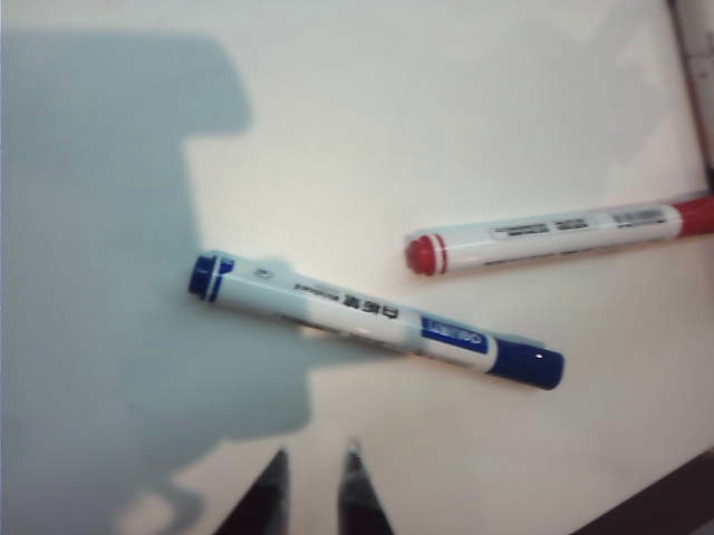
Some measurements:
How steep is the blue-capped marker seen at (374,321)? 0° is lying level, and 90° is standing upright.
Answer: 0 deg
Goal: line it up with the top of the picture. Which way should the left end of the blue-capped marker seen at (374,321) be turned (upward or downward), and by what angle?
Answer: turn it 16 deg down
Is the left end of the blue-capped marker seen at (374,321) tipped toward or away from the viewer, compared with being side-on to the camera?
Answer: toward
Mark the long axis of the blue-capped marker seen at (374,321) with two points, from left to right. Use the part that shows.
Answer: (193,270) and (561,375)
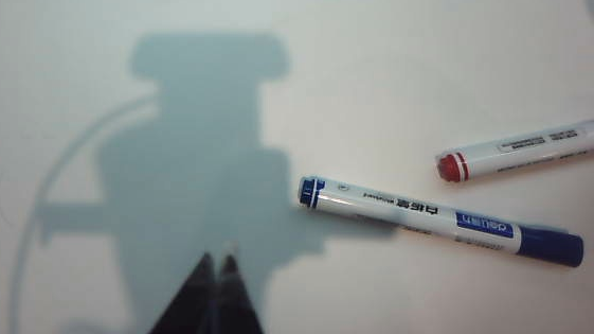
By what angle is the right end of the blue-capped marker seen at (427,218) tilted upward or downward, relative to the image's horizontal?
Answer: 13 deg down
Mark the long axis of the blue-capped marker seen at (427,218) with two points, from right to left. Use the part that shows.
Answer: (583,254) and (299,187)
